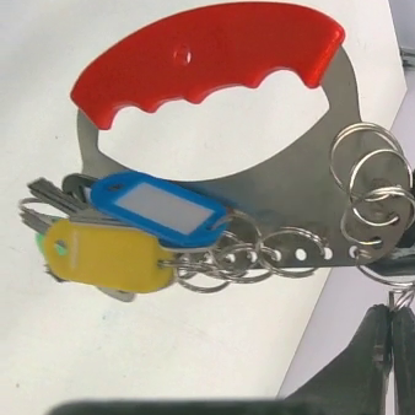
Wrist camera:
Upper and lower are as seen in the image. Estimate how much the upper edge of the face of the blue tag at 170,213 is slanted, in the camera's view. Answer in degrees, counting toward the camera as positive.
-23

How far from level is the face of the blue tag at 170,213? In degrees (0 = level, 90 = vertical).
70 degrees

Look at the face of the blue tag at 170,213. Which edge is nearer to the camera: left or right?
right

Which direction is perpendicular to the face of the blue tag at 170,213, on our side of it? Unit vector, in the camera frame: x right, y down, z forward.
(-0.18, -0.40, -0.90)

